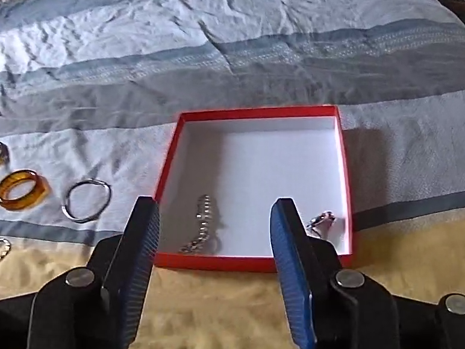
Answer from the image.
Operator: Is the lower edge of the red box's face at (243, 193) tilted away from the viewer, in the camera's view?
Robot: No
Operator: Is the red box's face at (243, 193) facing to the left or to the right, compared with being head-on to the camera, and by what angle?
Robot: 8° to the left
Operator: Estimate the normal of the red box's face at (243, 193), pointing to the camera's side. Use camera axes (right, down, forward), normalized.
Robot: [-0.14, -0.63, -0.77]
